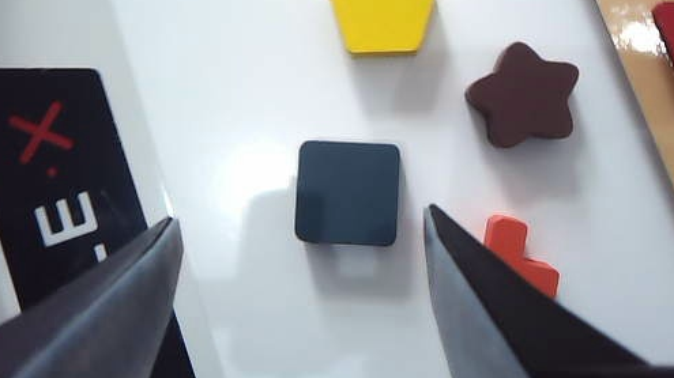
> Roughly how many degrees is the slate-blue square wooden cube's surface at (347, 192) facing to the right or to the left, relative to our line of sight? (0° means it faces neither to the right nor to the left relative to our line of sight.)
5° left
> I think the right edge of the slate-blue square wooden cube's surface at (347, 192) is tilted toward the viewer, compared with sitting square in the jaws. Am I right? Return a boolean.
true
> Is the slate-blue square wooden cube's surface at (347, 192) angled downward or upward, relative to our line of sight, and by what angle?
4° down
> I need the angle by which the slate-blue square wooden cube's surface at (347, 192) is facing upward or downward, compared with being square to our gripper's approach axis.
26° up
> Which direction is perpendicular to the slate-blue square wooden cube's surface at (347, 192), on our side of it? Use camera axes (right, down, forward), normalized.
(-0.10, 0.07, -0.99)
